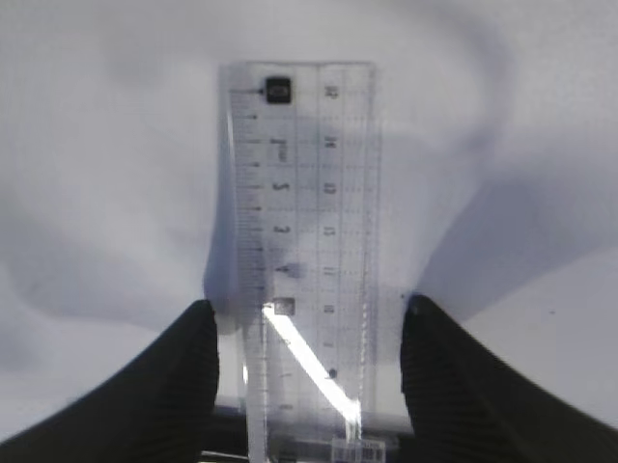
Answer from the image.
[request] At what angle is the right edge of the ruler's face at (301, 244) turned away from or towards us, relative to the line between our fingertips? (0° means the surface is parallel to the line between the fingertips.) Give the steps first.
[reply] Normal (right, down, forward): [-0.07, 0.51, -0.86]
Line between the fingertips: [1.00, -0.01, 0.03]
Result: Towards by 6 degrees.
